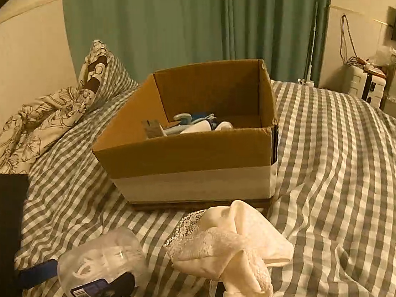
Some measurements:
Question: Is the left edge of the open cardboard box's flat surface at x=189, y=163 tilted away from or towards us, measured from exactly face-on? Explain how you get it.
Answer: Normal (right, down, forward): [-0.16, 0.62, -0.77]
Result: away

